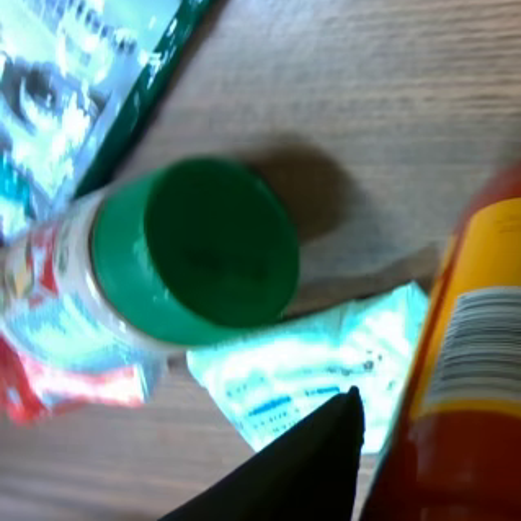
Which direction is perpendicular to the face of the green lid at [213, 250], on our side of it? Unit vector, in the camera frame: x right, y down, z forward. (0.60, -0.18, -0.78)
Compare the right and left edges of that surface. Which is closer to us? left
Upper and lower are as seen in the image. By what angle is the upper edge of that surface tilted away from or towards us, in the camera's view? 13° away
